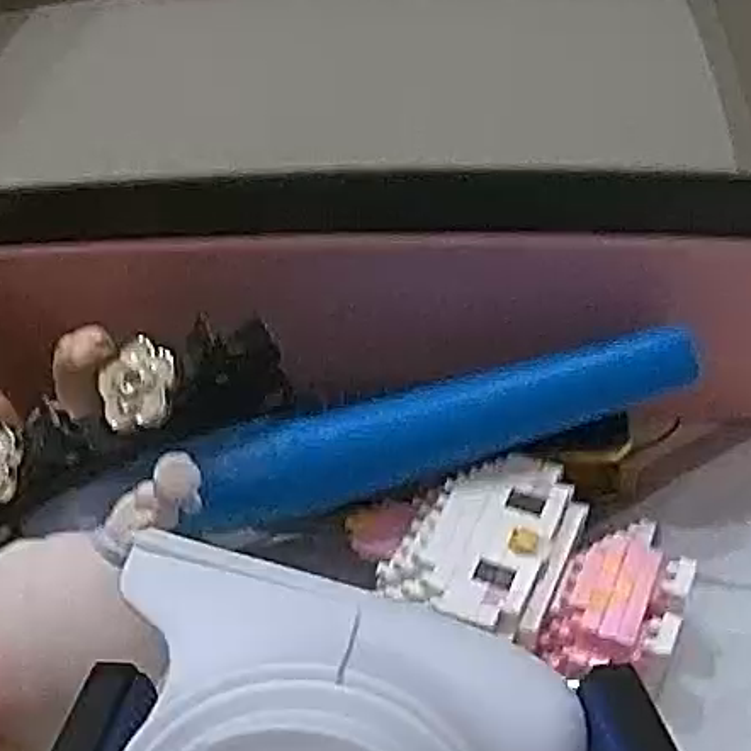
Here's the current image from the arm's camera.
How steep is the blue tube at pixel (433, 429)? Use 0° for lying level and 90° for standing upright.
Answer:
2°
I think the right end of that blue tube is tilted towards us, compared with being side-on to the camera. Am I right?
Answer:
nope
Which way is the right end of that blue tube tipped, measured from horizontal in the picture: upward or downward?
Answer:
up
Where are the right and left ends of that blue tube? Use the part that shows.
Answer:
(699, 349) and (166, 509)
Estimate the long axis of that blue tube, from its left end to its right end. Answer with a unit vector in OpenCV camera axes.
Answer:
x=0.96, y=-0.28, z=0.09
